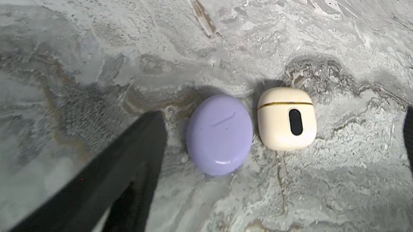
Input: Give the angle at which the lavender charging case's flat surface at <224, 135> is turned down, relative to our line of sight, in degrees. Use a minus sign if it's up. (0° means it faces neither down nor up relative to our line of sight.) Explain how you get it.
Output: Normal (right, down, forward): x=0.28, y=-0.16, z=-0.95
Result: -7
